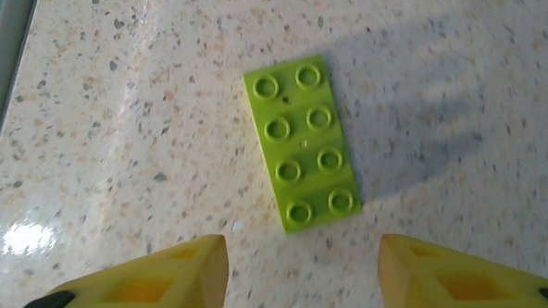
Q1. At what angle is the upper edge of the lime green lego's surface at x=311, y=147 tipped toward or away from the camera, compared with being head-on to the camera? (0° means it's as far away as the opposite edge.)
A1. 4 degrees toward.

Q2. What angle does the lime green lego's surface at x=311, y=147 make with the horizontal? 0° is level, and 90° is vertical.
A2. 1 degree.

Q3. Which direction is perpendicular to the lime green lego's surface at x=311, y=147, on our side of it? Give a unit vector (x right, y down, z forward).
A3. x=0.02, y=0.08, z=-1.00

